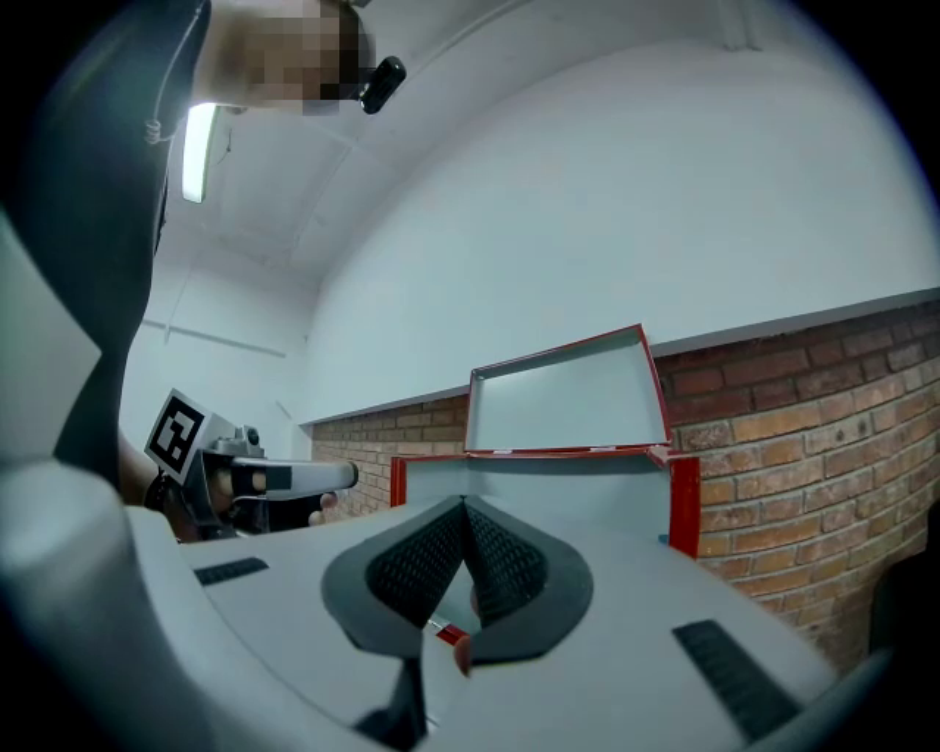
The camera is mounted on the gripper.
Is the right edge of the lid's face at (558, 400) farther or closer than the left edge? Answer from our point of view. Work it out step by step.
Normal (right, down, forward): [-0.66, -0.36, -0.66]
Result: closer
